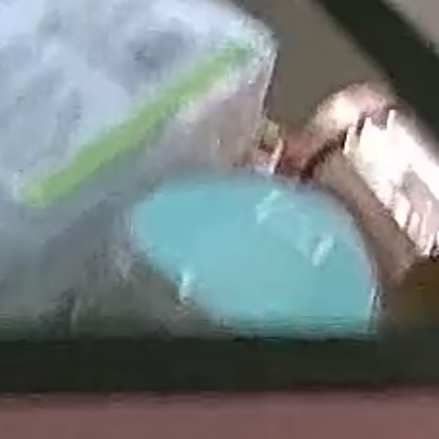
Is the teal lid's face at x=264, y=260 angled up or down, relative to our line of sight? Up.
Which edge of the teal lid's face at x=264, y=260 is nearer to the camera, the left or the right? The left edge.
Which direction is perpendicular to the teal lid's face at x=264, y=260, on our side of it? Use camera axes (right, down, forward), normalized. (0.48, -0.75, -0.46)
